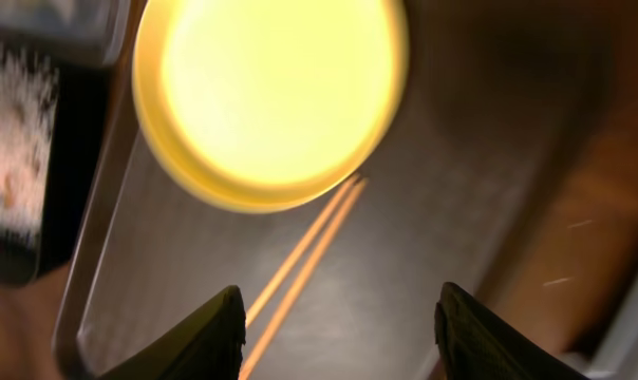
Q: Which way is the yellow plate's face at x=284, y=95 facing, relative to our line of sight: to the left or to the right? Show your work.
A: Normal (right, down, forward): [-0.28, 0.10, -0.95]
Result: left
